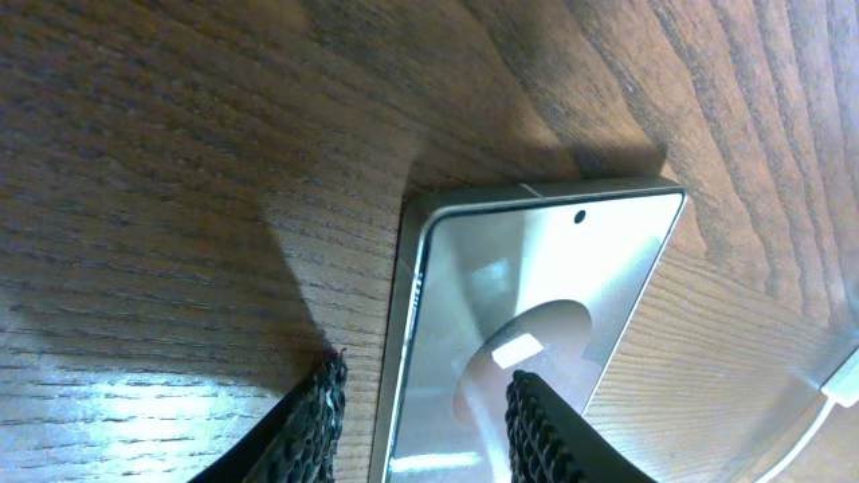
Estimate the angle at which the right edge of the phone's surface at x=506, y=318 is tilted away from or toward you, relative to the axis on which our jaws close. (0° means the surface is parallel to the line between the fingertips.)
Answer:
26 degrees away.
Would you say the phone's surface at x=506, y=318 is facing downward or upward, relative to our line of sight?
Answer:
Down.
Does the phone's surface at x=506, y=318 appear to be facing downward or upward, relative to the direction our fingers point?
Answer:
Down.
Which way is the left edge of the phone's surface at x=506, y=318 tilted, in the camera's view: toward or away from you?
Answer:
Toward.
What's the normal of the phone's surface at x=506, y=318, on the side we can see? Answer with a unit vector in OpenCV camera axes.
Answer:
(0.43, 0.51, -0.74)
